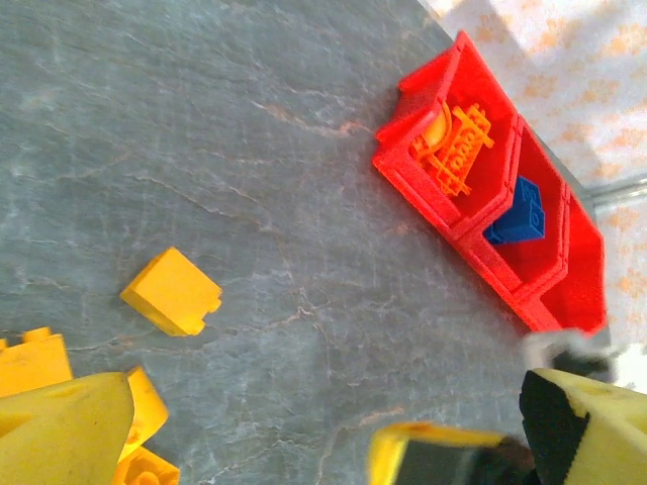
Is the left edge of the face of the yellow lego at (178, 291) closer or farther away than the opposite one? closer
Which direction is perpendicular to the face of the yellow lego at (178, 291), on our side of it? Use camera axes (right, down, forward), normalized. [0.64, -0.22, -0.74]
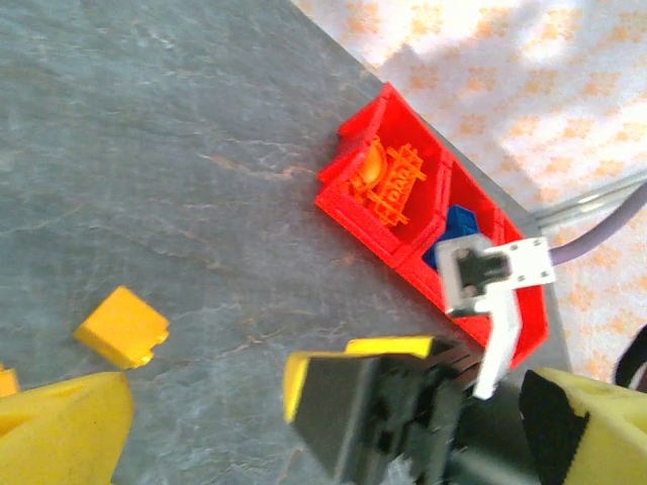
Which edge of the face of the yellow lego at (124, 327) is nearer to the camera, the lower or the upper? the lower edge
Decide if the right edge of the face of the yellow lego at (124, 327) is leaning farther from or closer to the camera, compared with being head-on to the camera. farther from the camera
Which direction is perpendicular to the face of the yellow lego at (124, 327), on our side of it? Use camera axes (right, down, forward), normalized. [0.66, -0.33, -0.67]
